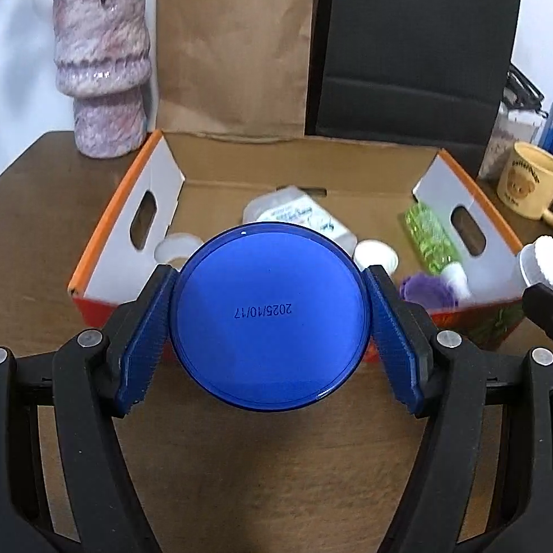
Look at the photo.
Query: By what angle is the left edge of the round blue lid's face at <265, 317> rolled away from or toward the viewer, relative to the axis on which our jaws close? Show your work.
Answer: Normal (right, down, forward): x=0.00, y=-0.31, z=-0.95
Line between the fingertips: x=1.00, y=0.00, z=0.04
Result: 2° away
